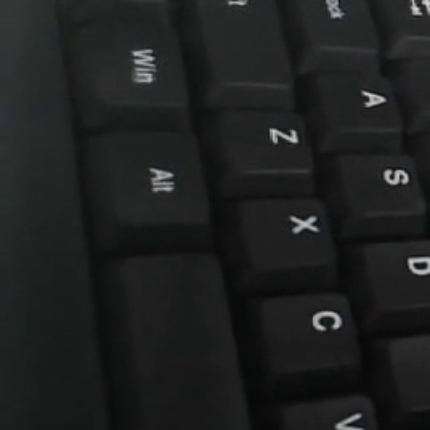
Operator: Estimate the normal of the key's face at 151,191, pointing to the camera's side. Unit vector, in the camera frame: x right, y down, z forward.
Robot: x=0.02, y=-0.56, z=-0.83
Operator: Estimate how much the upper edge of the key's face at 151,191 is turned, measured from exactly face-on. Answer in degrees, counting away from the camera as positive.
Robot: 35
